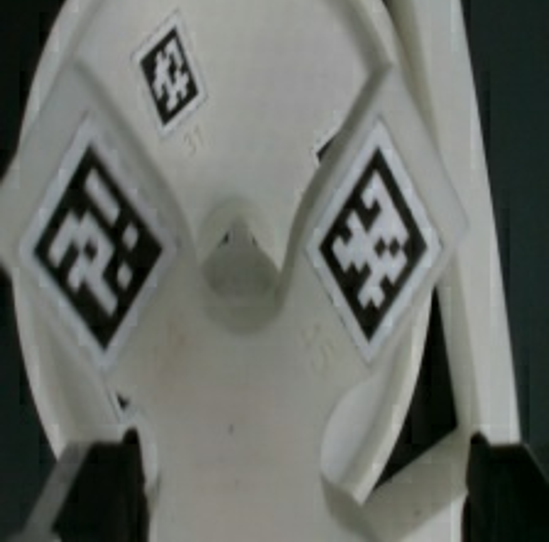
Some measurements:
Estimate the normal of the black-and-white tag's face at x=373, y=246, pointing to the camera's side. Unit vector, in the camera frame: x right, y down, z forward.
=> (0.10, 0.24, -0.97)
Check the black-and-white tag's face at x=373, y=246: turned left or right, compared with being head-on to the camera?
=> right
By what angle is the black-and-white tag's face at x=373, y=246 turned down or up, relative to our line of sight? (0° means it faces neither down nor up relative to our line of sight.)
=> 13 degrees down
